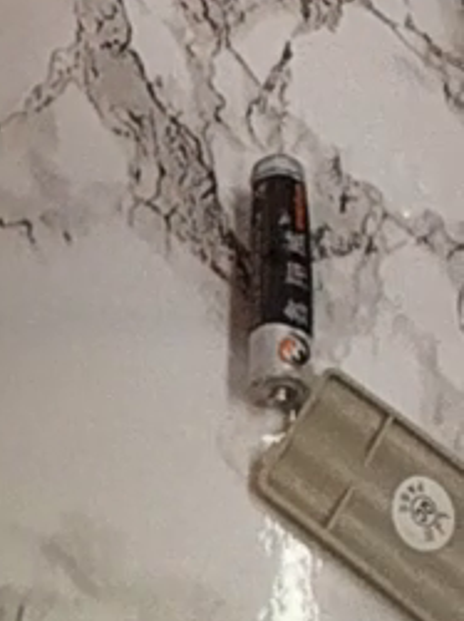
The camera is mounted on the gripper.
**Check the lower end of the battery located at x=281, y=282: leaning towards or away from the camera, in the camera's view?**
towards

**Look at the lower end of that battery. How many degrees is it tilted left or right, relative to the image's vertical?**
1° left

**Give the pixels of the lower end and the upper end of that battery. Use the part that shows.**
x=274, y=410 and x=279, y=155

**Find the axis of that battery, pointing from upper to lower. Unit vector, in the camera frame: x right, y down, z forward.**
x=-0.06, y=0.84, z=-0.54

